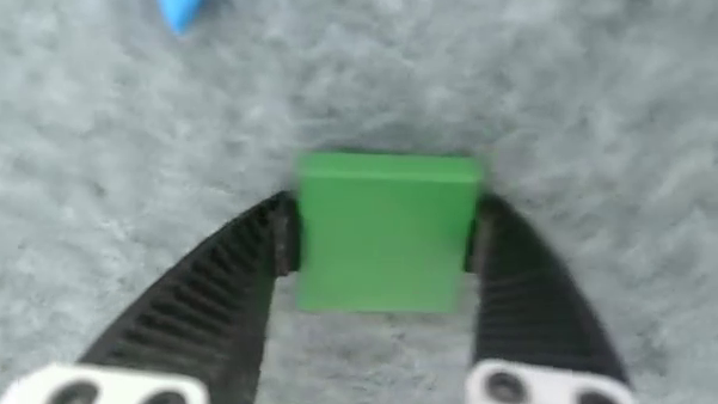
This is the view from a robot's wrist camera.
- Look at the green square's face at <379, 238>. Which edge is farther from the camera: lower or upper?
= the lower edge
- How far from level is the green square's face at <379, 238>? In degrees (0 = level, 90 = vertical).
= 6 degrees
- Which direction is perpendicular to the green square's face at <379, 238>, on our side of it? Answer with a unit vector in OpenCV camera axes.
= (-0.01, 0.62, -0.79)
